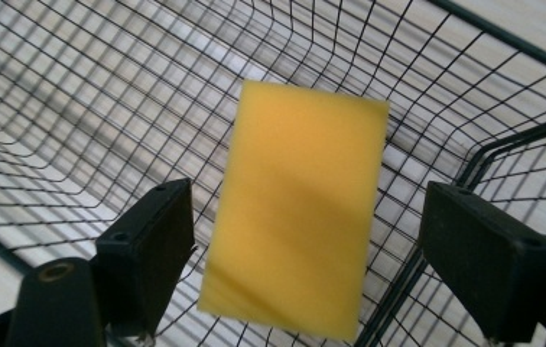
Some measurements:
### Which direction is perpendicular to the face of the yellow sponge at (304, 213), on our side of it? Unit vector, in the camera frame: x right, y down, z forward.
[-0.06, -0.16, -0.98]

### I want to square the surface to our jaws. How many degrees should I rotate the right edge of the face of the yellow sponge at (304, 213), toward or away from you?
turn it away from me by 4°

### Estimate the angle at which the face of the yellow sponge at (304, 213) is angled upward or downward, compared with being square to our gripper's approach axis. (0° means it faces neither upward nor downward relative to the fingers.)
upward by 26°

